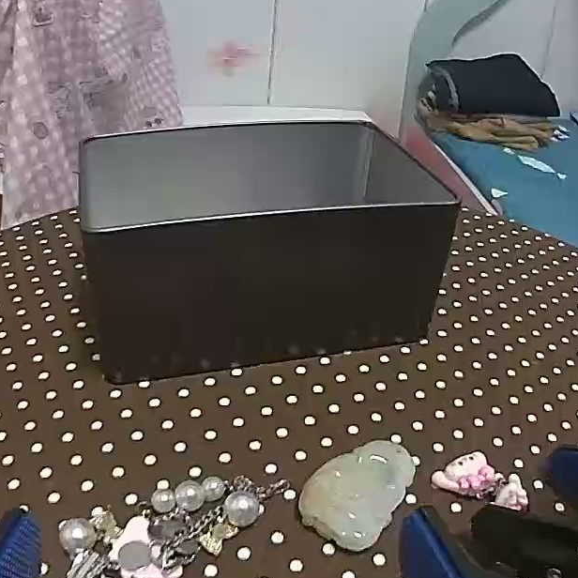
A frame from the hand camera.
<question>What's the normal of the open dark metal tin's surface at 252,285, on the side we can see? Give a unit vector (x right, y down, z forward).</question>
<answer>[0.30, 0.57, -0.77]</answer>
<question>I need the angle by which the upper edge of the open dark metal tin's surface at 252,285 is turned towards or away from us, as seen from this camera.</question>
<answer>35° towards us</answer>
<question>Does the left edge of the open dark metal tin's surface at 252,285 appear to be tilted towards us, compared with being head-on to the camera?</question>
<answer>yes</answer>
